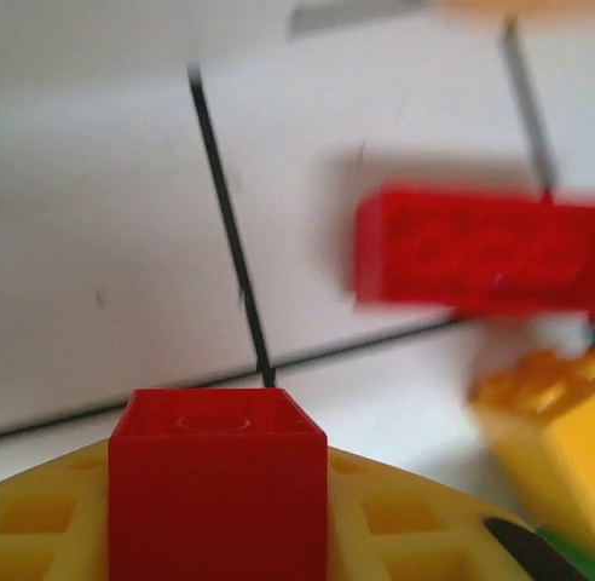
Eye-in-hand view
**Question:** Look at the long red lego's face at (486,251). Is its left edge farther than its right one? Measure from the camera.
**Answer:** Nope

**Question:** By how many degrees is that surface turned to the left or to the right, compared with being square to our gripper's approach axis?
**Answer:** To the right by 3°

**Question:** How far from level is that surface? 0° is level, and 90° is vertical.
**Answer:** 5°

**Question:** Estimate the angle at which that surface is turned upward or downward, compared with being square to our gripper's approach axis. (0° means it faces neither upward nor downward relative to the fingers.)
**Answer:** Upward by 25°

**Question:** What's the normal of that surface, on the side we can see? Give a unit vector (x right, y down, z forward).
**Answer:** [0.22, 0.02, -0.98]

